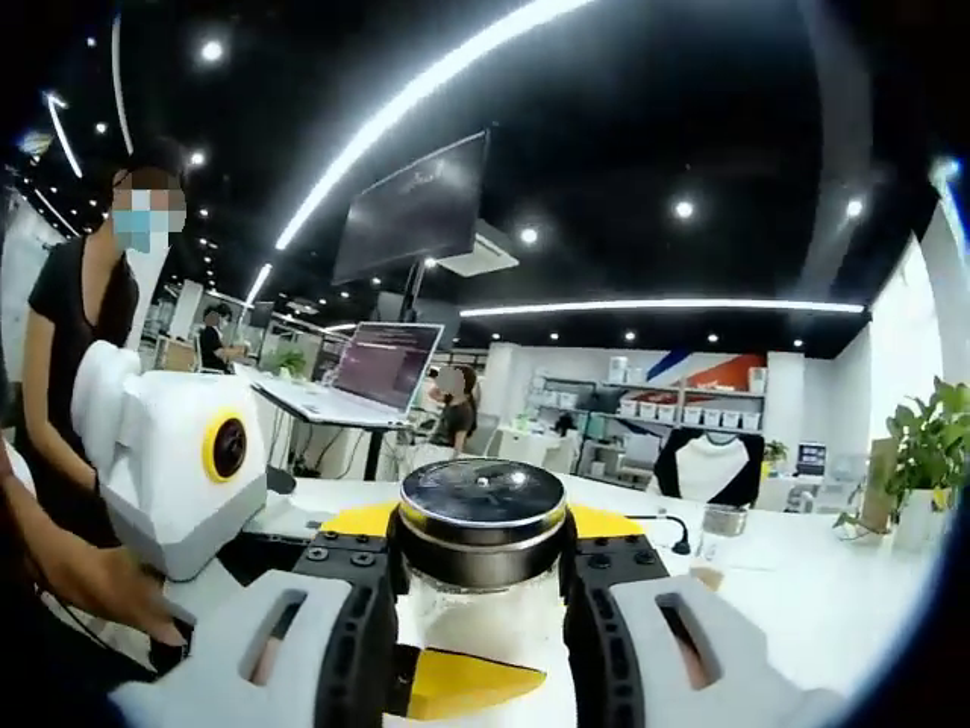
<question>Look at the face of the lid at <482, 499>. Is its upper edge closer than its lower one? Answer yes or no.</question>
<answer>No</answer>
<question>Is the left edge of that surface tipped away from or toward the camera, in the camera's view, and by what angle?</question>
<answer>4° toward</answer>
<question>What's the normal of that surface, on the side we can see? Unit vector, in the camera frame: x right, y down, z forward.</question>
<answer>[0.04, -0.99, -0.14]</answer>
